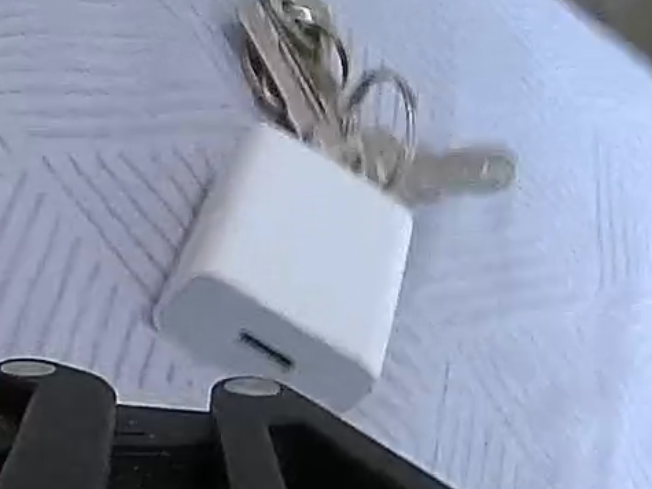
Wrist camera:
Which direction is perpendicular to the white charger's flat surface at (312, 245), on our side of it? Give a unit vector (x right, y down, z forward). [0.48, -0.52, -0.71]
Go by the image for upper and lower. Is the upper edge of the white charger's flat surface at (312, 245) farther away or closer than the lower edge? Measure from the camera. farther away
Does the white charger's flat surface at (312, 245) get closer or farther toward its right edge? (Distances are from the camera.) farther
